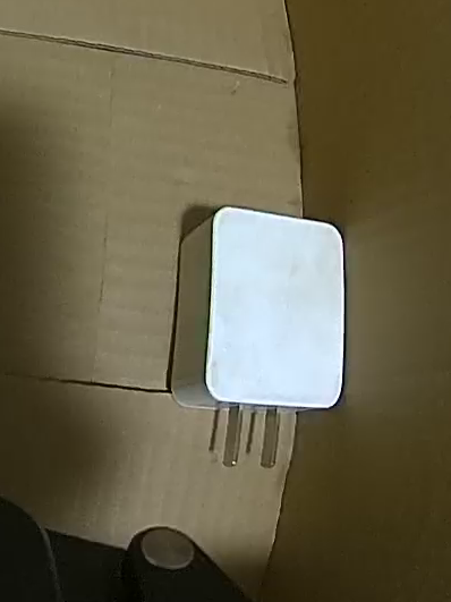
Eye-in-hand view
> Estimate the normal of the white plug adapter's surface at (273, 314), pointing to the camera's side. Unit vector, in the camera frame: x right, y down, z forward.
x=0.46, y=-0.18, z=-0.87
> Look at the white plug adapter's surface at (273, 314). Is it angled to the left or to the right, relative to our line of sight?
right
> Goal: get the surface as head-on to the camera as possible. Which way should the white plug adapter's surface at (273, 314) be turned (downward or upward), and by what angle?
turn it 11 deg down
